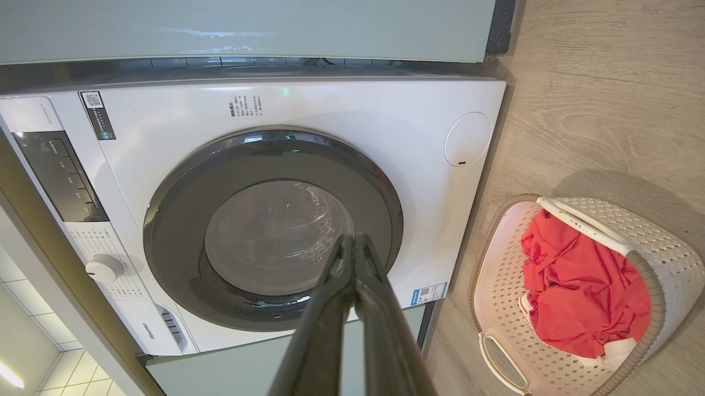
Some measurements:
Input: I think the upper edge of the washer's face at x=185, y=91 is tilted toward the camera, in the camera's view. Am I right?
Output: yes
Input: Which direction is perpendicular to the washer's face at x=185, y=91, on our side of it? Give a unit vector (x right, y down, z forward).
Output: [0.25, 0.47, -0.85]
